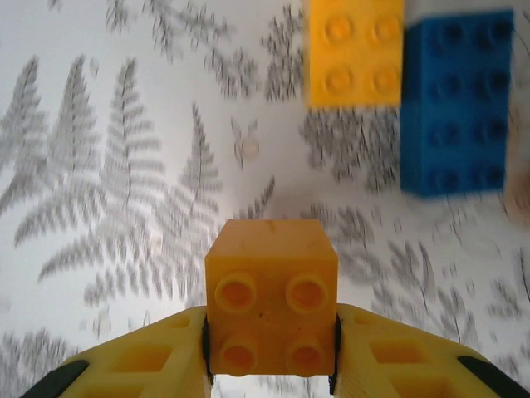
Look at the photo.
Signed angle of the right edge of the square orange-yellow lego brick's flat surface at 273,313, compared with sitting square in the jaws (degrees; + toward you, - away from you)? 3
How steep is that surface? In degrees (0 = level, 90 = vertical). 6 degrees.
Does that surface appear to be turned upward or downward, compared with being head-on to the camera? Downward.
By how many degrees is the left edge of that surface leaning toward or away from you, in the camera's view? 2 degrees away from me.
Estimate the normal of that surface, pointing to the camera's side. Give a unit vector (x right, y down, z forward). x=-0.05, y=0.14, z=-0.99
